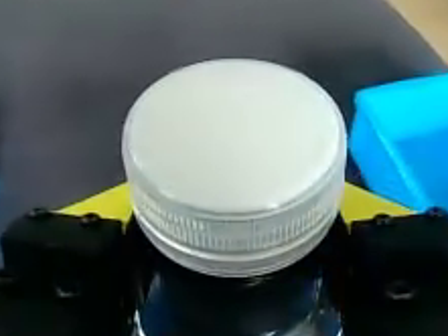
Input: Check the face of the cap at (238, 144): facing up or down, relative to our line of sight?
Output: Up
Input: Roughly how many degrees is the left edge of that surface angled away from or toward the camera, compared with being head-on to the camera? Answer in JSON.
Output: {"direction": "none", "degrees": 0}
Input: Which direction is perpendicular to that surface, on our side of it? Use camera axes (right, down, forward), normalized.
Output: [-0.03, -0.52, -0.85]
